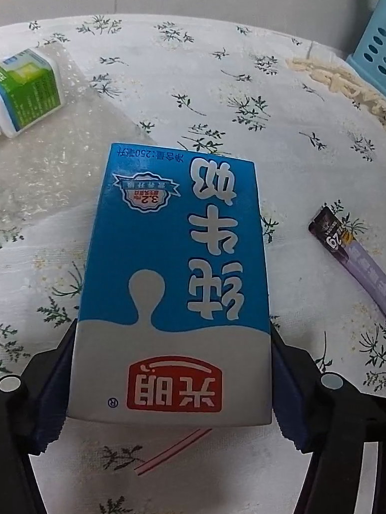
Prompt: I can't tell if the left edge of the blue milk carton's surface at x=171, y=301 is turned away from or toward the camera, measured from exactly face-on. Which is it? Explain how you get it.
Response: Normal (right, down, forward): x=0.20, y=-0.40, z=-0.89
Result: toward

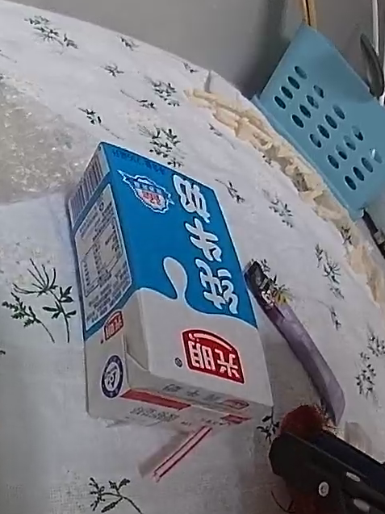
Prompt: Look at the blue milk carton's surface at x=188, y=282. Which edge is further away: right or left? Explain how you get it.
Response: Normal (right, down, forward): x=0.63, y=-0.56, z=-0.54
Result: right

